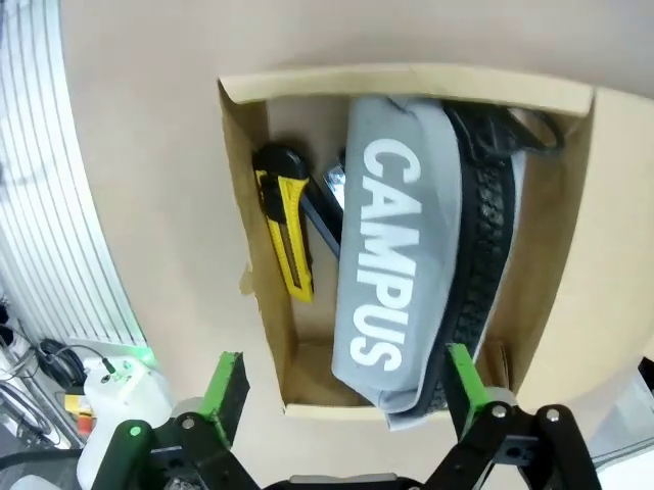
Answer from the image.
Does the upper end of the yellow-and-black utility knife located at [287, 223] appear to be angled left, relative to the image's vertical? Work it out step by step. Ends: upper [273, 142]; lower [301, 303]
Result: Yes.
